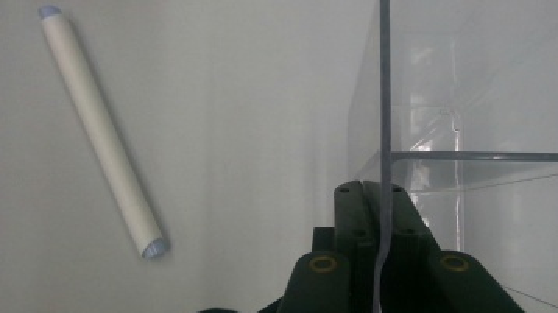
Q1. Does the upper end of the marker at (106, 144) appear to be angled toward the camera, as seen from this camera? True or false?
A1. False.

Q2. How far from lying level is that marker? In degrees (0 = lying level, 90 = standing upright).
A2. 0 degrees.

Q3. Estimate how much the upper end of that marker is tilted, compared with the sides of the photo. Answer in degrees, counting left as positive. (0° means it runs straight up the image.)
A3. 23

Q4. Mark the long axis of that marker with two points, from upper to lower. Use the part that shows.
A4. (47, 5) and (154, 257)

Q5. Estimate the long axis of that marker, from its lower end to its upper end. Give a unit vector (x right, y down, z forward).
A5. [-0.40, -0.89, 0.20]

